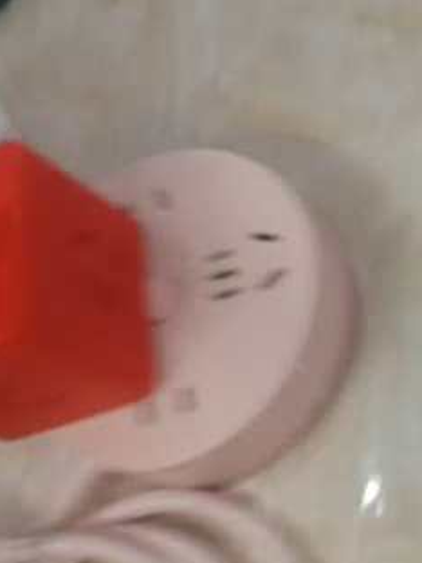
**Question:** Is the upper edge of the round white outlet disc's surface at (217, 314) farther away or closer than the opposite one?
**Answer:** Farther away

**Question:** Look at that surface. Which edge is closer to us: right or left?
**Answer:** The right edge

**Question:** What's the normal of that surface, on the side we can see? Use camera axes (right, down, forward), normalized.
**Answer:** [-0.47, -0.38, -0.80]

